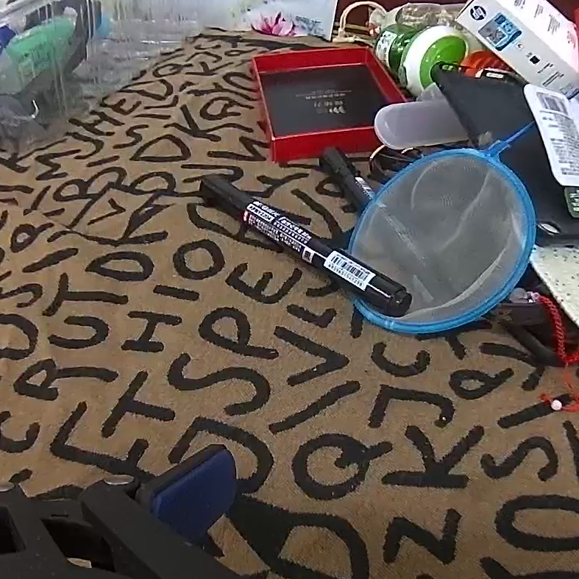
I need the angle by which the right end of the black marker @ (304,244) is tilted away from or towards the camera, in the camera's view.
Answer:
37° towards the camera
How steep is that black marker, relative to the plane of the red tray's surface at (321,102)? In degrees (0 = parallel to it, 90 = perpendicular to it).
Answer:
4°
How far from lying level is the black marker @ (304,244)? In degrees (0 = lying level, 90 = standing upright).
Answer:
3°
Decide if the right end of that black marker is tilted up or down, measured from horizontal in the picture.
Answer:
Down
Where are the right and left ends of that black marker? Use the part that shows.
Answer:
(408,310) and (201,179)
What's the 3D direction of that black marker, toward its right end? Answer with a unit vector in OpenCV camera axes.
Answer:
(0.68, 0.48, -0.56)
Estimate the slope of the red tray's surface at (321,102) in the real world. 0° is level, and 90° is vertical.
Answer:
2°
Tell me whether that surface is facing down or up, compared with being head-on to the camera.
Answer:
Up
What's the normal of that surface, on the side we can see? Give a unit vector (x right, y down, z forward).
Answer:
(-0.04, -0.68, -0.73)
